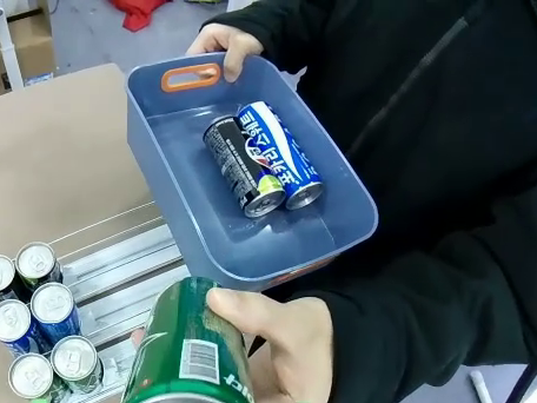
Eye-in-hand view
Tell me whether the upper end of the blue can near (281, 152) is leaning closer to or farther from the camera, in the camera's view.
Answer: Farther
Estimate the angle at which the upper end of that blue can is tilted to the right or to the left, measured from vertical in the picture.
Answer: Left by 33°
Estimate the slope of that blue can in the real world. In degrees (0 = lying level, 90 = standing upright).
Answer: 5°
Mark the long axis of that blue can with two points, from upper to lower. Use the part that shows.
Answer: (249, 103) and (311, 202)
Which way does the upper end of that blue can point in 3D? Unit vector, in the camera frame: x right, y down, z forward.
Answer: x=-0.46, y=-0.82, z=0.33
